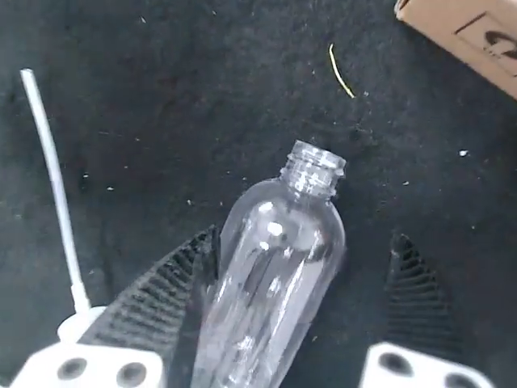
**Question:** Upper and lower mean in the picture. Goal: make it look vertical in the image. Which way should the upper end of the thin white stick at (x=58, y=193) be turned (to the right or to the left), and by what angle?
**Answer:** Turn it 12° right

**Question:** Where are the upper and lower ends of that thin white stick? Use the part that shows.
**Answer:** (x=31, y=68) and (x=83, y=311)

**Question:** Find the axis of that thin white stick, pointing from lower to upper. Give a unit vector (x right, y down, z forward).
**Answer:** x=-0.12, y=-0.98, z=-0.17

